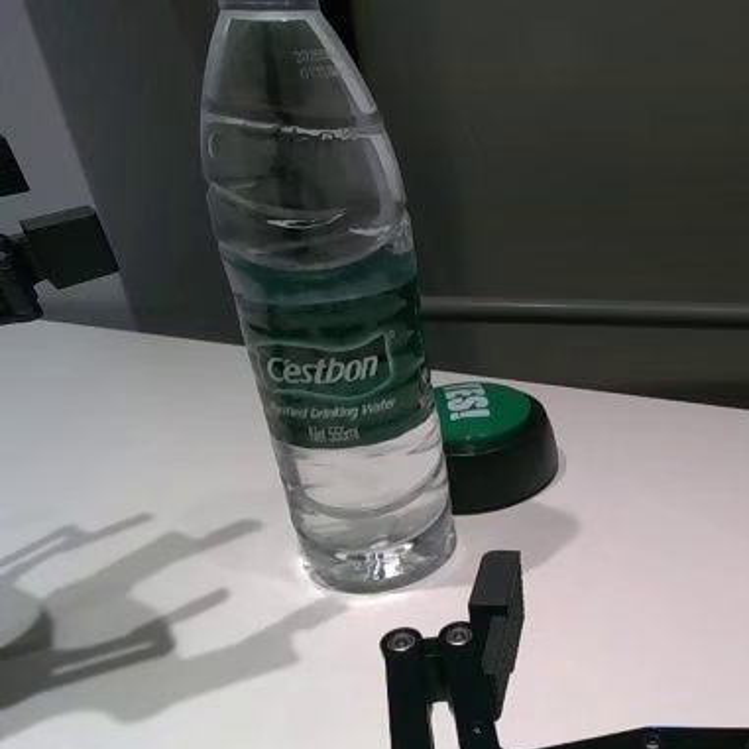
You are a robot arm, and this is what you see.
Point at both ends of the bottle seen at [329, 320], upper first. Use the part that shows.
[259, 0] and [388, 587]

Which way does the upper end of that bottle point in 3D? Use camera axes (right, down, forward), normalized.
x=-0.16, y=-0.92, z=-0.36

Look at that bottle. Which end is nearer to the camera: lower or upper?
upper

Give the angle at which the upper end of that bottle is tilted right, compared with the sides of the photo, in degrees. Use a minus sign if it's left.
-12

